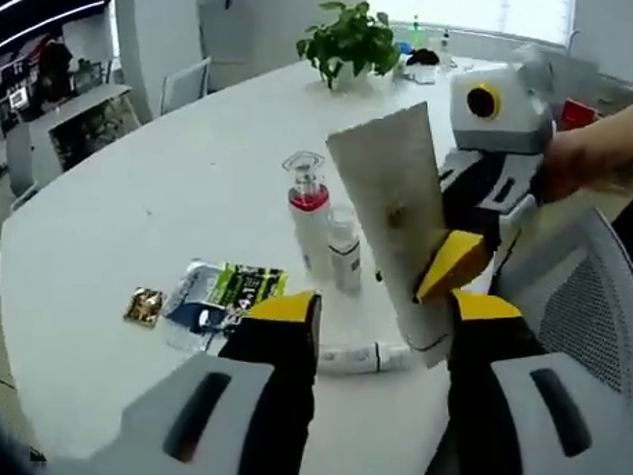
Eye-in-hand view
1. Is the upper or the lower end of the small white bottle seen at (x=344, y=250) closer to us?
Upper.
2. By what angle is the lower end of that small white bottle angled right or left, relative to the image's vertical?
Right by 6 degrees.
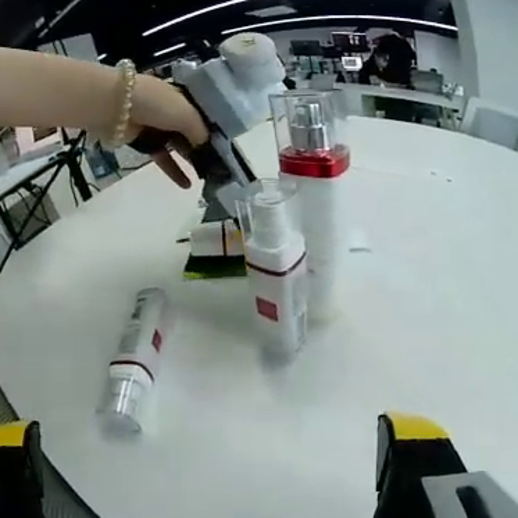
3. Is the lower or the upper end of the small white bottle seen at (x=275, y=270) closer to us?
Upper.
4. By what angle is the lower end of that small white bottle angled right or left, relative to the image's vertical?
Right by 3 degrees.
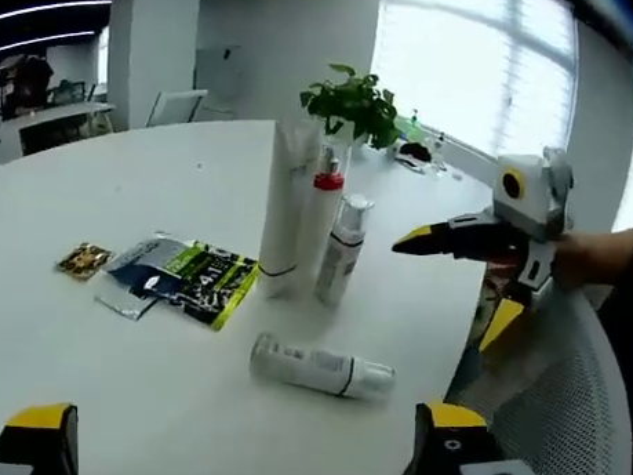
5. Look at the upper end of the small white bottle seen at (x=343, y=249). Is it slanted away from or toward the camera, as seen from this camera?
Toward.
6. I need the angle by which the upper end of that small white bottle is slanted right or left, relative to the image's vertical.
Right by 18 degrees.
